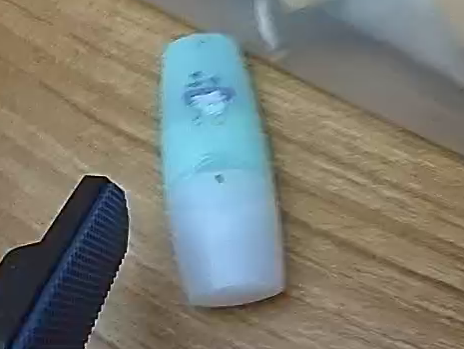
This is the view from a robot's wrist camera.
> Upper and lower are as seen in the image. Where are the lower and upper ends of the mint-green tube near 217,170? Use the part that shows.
235,307 and 203,33
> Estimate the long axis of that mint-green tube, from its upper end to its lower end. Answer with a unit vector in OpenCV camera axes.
(0.11, 0.87, -0.48)
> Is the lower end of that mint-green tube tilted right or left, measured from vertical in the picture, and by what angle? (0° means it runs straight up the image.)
7 deg right
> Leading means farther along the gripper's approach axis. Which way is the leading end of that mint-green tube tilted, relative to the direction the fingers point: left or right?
left
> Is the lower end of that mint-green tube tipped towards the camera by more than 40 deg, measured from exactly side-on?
nope
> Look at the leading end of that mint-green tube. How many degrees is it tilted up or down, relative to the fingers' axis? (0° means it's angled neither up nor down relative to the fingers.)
34 deg up
